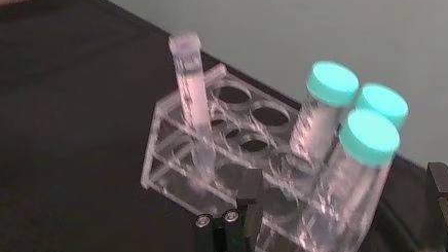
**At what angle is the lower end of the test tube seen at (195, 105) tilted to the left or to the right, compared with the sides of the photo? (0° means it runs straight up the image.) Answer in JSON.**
{"direction": "right", "degrees": 11}

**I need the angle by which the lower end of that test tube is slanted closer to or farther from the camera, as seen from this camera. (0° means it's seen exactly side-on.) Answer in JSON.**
{"direction": "farther", "degrees": 33}

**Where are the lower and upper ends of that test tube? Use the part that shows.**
(210, 179) and (182, 33)

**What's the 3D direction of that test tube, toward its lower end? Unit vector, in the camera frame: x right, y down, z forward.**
x=0.15, y=0.81, z=0.57

